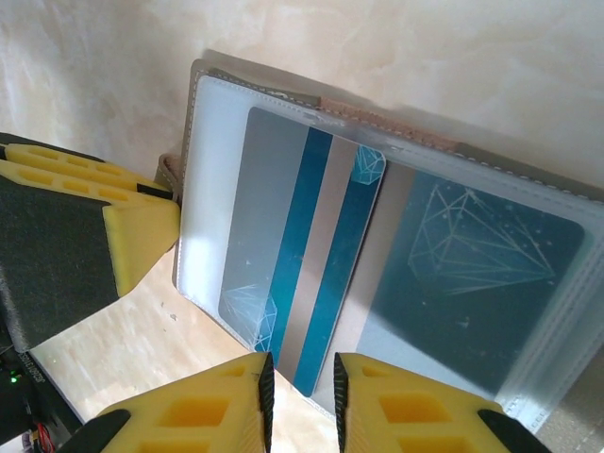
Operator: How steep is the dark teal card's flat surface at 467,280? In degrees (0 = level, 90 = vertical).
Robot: 4°
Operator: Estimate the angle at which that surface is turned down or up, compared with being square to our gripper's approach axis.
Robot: 12° up
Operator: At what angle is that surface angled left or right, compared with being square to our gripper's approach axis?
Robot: 32° left
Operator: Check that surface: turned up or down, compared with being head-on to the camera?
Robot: down
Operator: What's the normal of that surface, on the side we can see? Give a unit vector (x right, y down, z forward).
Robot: [-0.53, 0.19, -0.83]
